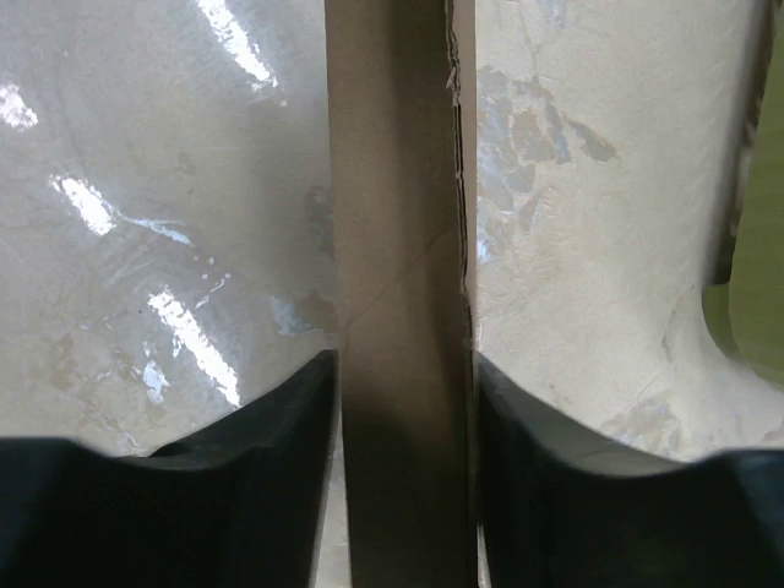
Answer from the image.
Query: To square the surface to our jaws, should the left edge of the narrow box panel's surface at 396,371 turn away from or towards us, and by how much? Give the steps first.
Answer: Normal (right, down, forward): [-0.19, 0.04, -0.98]
Line between the fingertips: [1.00, 0.00, -0.02]
Result: Turn it 10° towards us.
